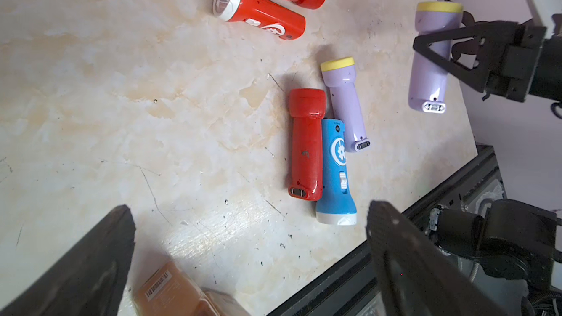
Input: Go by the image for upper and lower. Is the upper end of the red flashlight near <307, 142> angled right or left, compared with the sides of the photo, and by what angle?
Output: 0°
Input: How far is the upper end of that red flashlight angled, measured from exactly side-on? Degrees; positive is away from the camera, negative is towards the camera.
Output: -3
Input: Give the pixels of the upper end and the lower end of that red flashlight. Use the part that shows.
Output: <307, 88> and <307, 200>
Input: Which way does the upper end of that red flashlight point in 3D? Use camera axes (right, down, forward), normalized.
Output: [0.04, -0.99, -0.11]
